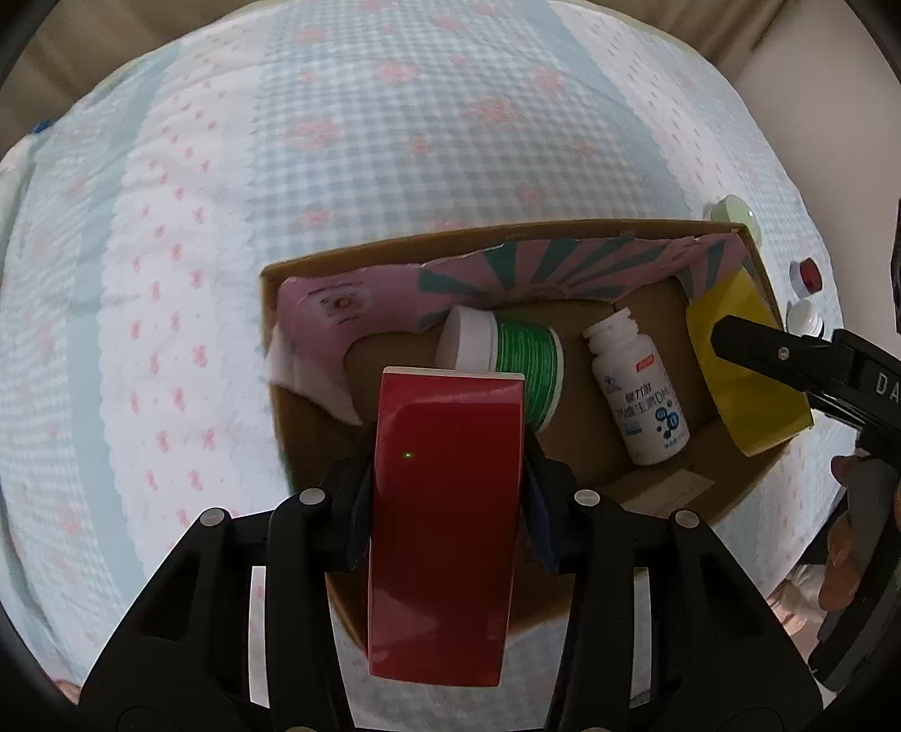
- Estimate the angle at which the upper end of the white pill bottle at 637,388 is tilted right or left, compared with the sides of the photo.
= left by 22 deg
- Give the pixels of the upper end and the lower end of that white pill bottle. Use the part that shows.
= 605,318 and 663,461
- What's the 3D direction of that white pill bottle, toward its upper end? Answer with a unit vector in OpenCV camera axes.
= [-0.39, -0.91, 0.14]
